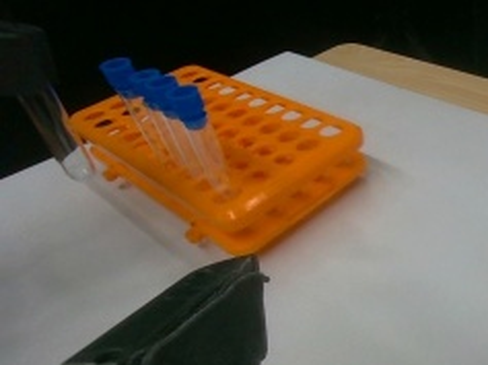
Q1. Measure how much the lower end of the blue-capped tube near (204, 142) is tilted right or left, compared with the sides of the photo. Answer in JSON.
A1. {"direction": "right", "degrees": 22}

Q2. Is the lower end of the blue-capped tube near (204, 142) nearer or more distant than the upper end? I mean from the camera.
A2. more distant

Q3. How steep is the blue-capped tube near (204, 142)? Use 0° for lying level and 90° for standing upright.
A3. 83°

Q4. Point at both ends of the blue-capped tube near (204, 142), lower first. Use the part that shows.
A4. (225, 194) and (180, 85)

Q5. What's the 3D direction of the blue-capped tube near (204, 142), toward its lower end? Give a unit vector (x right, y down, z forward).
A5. [0.24, 0.76, 0.60]

